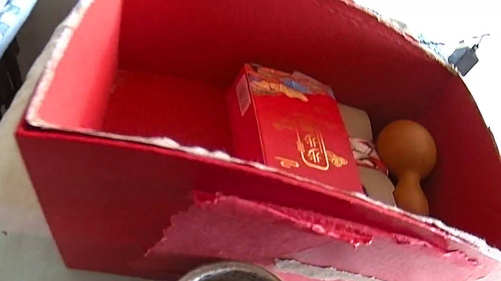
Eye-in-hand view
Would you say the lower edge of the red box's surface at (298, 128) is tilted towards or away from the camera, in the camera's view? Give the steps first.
Normal (right, down, forward): [0.36, -0.62, -0.70]
Result: Towards

